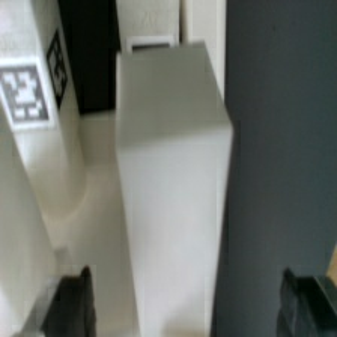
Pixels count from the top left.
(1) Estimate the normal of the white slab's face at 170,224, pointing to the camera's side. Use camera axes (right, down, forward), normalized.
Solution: [0.12, 0.66, -0.74]
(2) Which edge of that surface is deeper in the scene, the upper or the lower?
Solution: The lower edge
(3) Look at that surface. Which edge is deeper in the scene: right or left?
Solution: The right edge
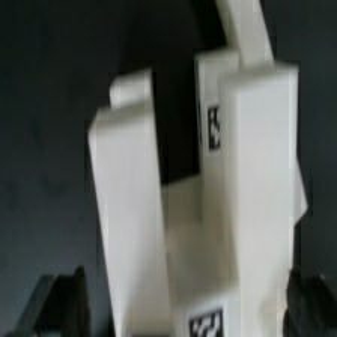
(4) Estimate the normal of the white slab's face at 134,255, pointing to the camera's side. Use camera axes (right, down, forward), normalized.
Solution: [0.06, 0.24, -0.97]
